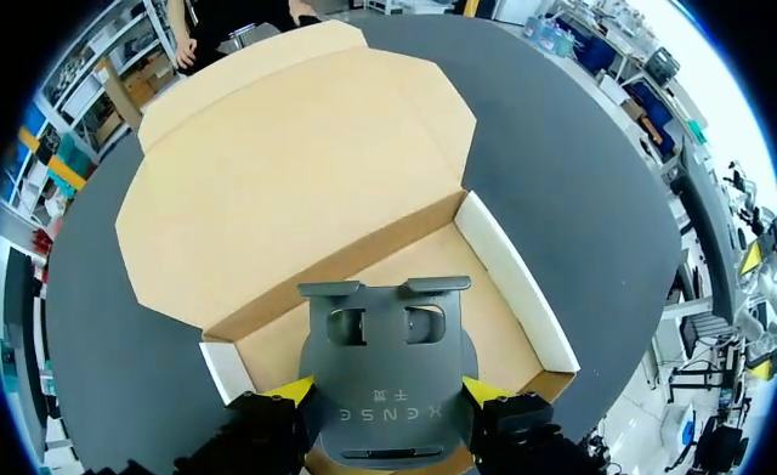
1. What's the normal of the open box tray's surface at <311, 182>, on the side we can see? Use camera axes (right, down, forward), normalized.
(0.22, -0.11, -0.97)
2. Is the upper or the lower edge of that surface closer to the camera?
Lower.
